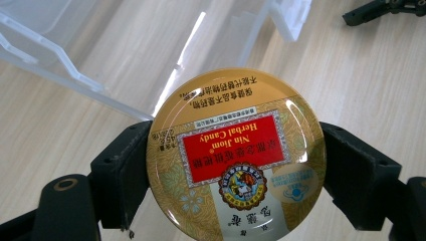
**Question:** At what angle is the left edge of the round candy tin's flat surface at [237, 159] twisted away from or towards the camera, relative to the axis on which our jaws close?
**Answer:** 0 degrees.

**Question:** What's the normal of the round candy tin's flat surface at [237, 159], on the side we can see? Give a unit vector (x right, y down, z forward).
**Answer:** (0.00, -0.05, -1.00)

